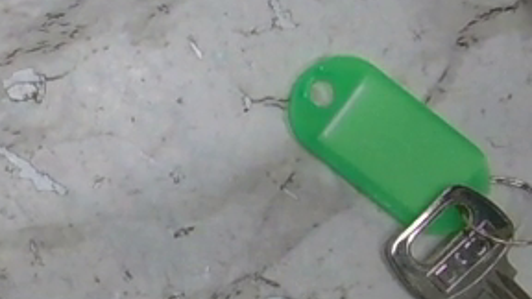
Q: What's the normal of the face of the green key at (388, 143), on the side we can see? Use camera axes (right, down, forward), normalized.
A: (0.39, -0.10, -0.92)
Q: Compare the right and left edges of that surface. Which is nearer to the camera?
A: The left edge.
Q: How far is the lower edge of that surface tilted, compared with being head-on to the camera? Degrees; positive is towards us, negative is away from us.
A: 6
